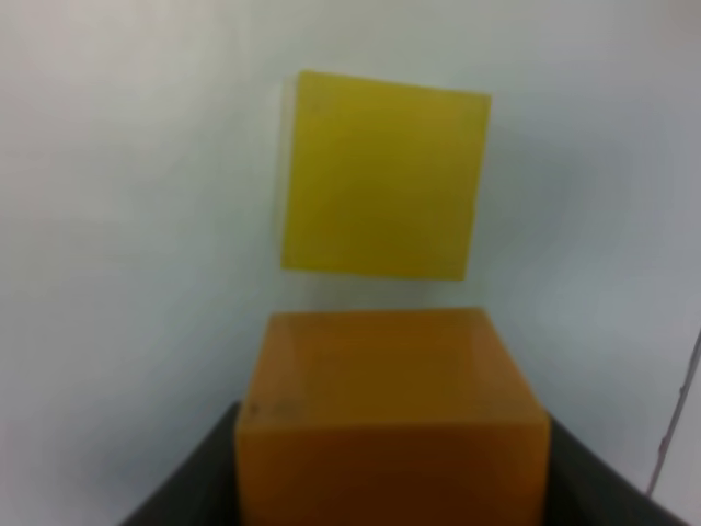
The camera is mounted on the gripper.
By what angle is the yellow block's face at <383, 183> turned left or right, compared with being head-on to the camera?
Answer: 13 degrees right
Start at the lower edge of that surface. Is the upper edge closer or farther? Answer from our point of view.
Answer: closer
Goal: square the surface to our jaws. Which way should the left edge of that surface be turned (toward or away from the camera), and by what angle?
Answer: turn it 9 degrees away from the camera
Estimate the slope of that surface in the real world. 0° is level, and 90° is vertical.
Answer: 2 degrees
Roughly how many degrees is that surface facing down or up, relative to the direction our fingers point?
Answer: 7 degrees up
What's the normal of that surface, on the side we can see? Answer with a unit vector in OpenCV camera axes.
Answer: x=0.18, y=0.26, z=-0.95
